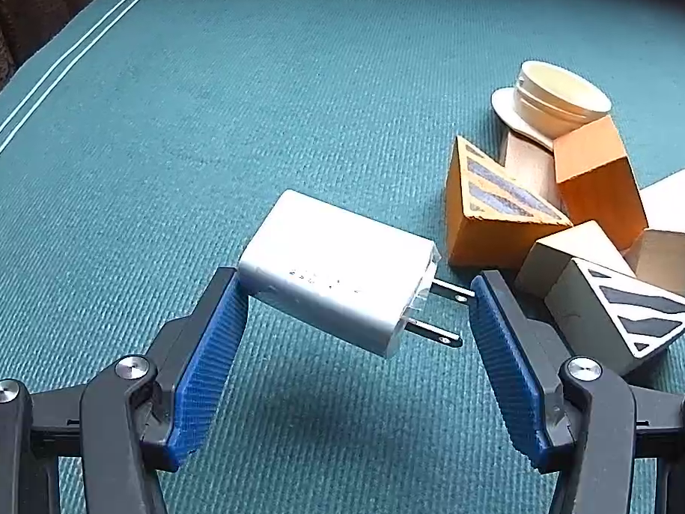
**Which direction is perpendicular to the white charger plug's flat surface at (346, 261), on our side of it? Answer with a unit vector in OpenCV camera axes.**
(-0.04, -0.46, -0.89)

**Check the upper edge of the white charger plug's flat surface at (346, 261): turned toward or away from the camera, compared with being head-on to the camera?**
away

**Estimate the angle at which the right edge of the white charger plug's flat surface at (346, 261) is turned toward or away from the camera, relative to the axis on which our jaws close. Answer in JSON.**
{"direction": "toward", "degrees": 2}

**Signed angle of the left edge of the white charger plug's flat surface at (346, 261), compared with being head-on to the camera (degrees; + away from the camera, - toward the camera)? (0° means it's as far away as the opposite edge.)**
2

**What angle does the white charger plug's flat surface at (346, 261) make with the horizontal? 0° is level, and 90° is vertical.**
6°

